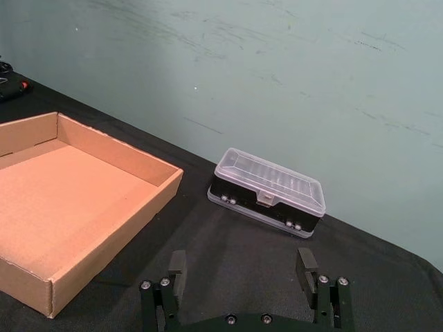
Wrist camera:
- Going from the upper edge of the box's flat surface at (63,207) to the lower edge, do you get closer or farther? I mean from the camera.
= Closer.
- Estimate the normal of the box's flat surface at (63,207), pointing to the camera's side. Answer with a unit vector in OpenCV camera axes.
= [0.31, -0.84, -0.45]
